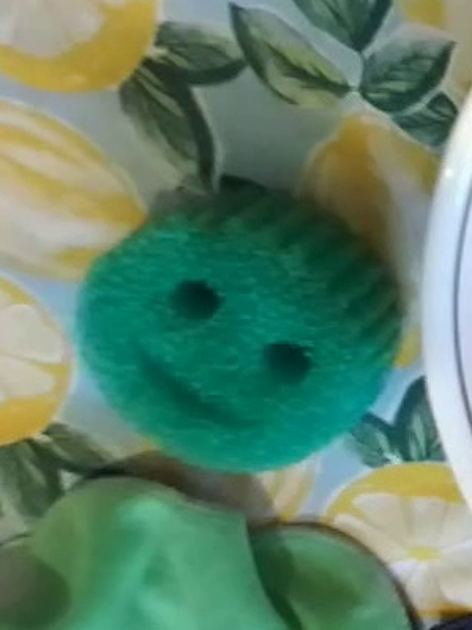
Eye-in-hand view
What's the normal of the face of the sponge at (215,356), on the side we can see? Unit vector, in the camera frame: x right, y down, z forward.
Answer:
x=-0.43, y=0.37, z=-0.82
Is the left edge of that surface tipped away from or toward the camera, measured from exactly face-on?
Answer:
away
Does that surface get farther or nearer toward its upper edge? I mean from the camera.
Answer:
nearer
